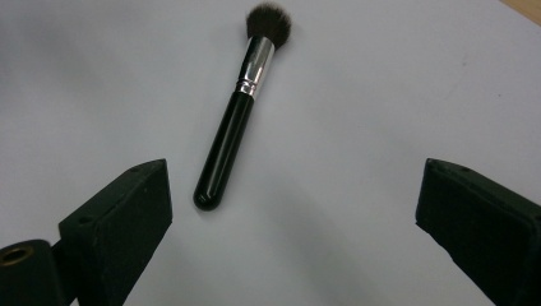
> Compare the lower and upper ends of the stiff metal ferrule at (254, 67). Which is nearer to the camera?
lower
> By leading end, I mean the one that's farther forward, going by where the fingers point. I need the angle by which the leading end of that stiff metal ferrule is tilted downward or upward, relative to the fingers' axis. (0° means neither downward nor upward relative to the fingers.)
up by 49 degrees
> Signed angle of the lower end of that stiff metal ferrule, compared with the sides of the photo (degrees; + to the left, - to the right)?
19
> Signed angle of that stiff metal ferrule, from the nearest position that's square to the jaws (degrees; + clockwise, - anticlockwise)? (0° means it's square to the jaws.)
18
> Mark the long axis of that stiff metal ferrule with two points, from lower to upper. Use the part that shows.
(245, 95) and (264, 38)
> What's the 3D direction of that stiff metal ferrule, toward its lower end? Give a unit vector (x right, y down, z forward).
[-0.24, 0.89, -0.39]
